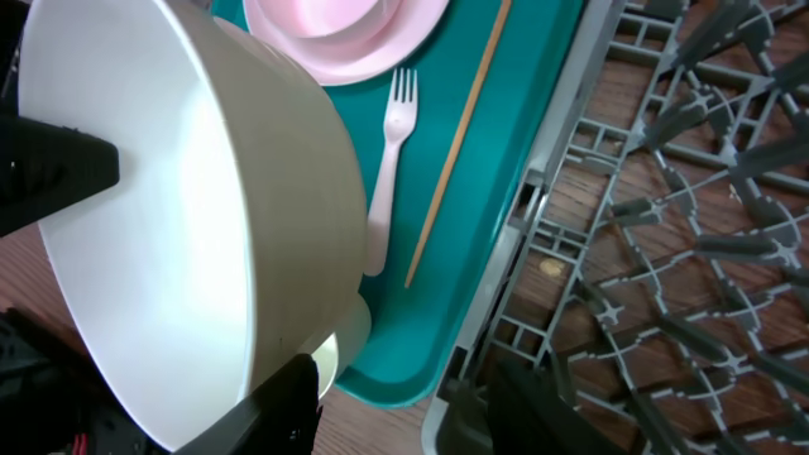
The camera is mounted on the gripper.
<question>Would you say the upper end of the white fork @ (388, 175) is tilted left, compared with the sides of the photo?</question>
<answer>no</answer>
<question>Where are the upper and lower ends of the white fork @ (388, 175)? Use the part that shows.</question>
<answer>(408, 70) and (369, 276)</answer>
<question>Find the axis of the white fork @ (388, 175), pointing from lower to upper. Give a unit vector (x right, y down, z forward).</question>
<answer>x=0.19, y=-0.98, z=-0.02</answer>
